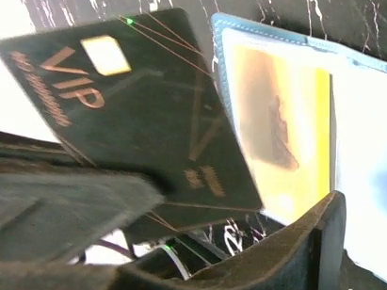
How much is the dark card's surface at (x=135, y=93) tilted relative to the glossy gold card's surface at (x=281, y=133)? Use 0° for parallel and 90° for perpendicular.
53 degrees.
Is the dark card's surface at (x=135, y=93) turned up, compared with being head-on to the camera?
Nope.
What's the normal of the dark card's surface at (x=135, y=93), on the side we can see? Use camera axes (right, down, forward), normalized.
(-0.07, 0.49, -0.87)
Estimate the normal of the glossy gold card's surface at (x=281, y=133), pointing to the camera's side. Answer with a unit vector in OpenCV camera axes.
(-0.83, 0.36, -0.42)
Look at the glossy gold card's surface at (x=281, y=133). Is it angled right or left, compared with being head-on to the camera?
Left.
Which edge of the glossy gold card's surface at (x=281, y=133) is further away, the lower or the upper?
Lower.
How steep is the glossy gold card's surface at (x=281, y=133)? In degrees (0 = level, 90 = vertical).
5 degrees.
